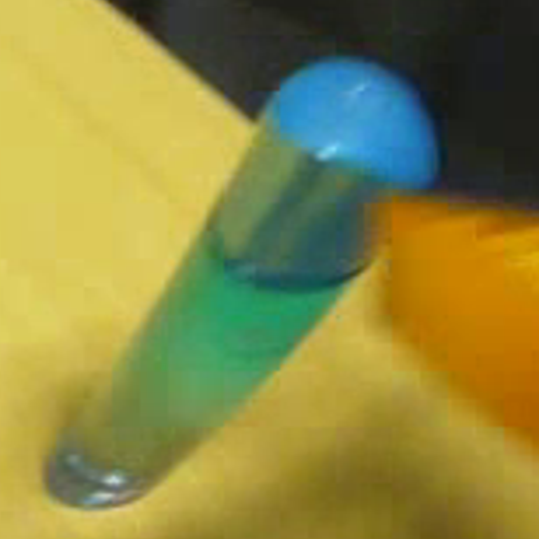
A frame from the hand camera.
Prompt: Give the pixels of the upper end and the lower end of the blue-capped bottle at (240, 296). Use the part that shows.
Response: (382, 69) and (69, 506)

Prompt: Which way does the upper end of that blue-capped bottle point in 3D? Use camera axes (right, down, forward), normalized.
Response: (0.42, -0.67, -0.62)

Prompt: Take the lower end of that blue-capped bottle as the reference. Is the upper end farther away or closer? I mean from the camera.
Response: Closer.

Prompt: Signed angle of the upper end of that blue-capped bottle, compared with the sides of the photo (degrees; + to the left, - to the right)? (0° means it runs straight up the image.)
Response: -36

